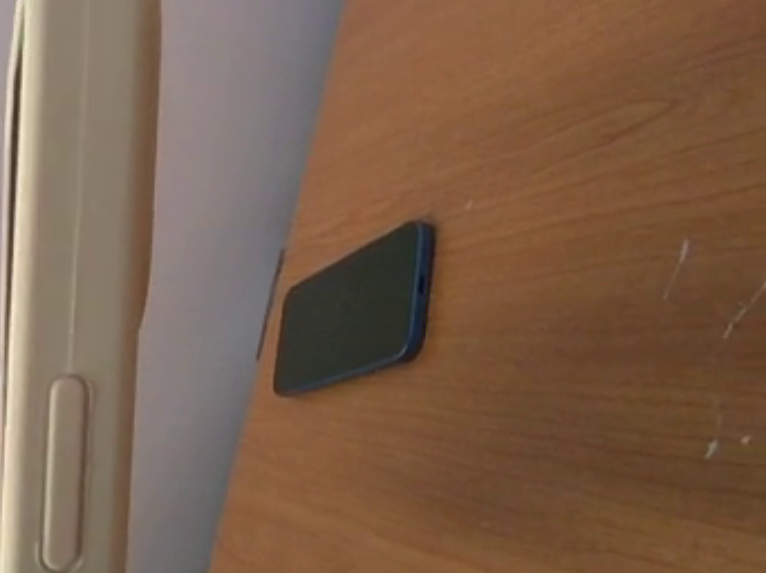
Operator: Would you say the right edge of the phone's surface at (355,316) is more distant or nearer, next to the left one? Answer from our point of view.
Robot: Nearer.
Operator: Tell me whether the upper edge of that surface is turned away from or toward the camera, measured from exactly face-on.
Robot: Away.
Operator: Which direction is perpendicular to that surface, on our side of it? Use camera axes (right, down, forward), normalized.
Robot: (-0.85, -0.24, -0.47)
